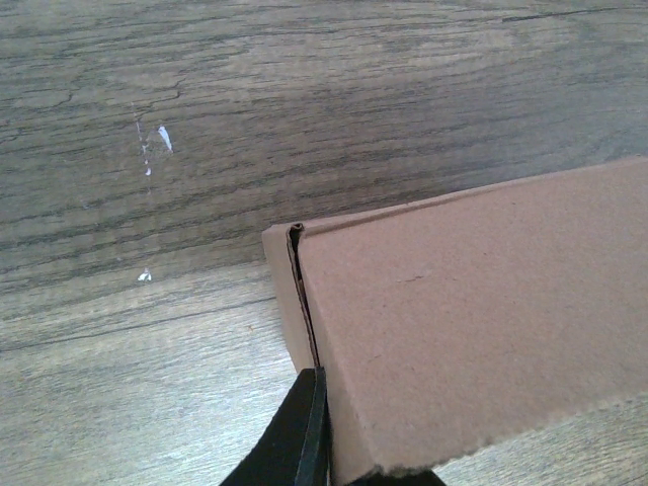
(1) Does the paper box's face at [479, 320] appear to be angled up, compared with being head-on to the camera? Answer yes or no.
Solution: Yes
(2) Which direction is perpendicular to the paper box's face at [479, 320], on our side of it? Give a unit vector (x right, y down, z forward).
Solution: x=-0.07, y=-0.79, z=-0.61
